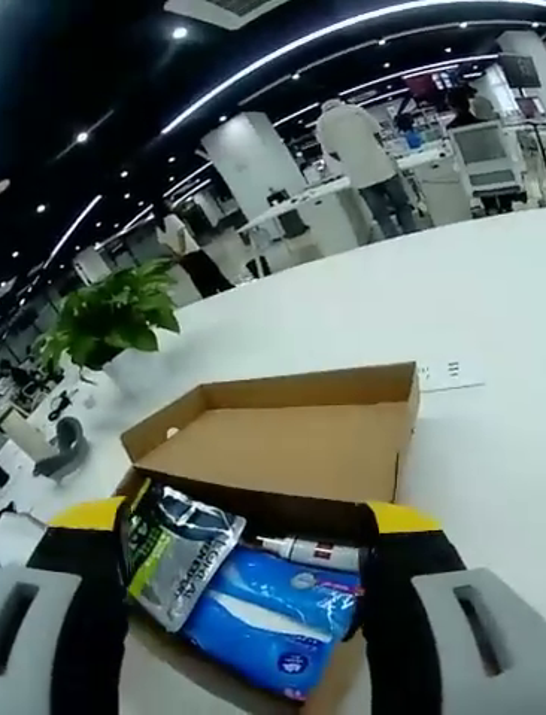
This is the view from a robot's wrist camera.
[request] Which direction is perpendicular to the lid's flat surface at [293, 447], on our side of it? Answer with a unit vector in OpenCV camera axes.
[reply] [-0.28, -0.93, -0.24]
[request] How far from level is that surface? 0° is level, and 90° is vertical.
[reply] 18 degrees.
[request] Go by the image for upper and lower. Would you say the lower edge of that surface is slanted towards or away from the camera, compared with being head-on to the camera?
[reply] Towards the camera.
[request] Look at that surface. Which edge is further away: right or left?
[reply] The left edge.
